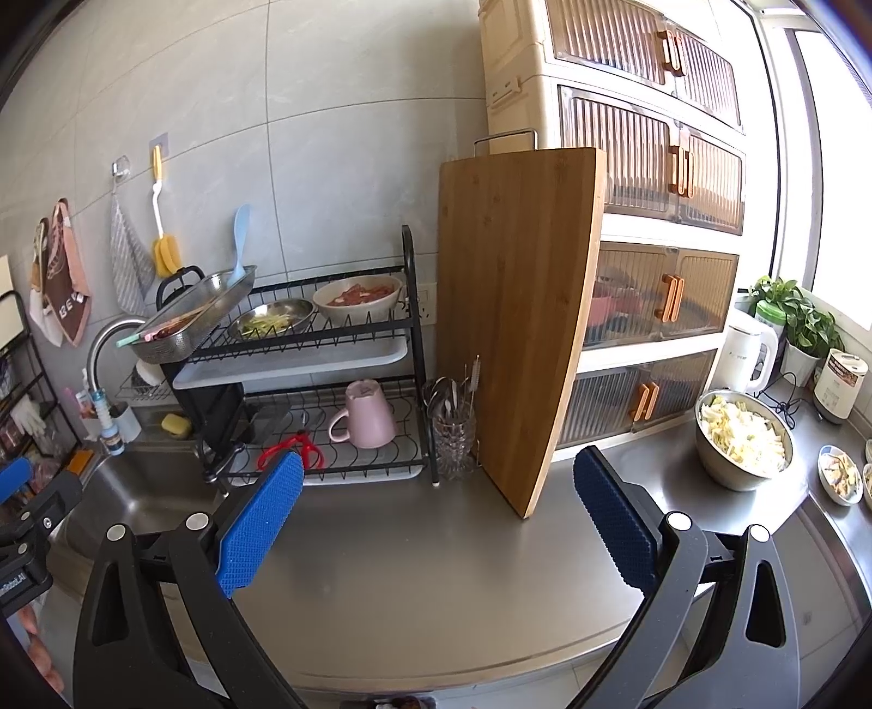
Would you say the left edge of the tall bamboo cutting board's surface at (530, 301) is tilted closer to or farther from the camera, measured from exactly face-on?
Farther from the camera.
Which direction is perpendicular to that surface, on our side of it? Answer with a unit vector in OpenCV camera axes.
[-0.92, 0.16, -0.36]
